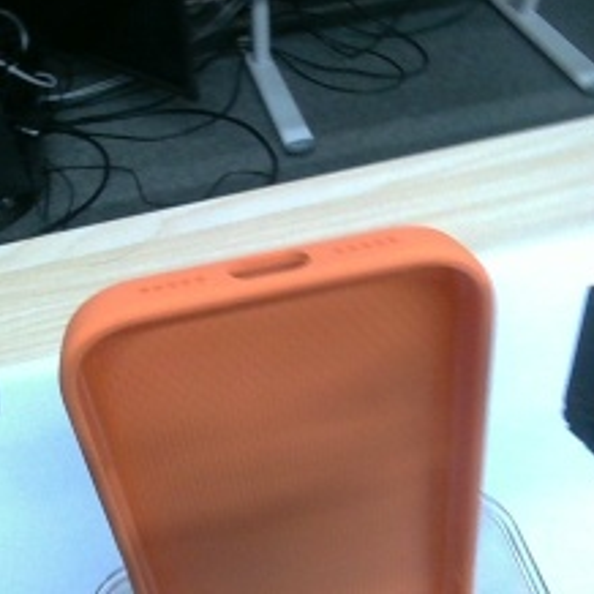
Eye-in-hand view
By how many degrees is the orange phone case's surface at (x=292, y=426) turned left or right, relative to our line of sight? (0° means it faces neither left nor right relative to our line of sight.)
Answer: Right by 15 degrees.
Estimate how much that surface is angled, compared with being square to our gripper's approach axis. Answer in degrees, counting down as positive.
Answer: 7
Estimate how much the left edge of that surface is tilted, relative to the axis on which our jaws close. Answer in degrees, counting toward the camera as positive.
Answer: 6
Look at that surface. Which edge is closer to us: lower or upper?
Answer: Upper.
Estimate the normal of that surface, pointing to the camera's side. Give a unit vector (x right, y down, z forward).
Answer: (0.21, 0.48, -0.85)
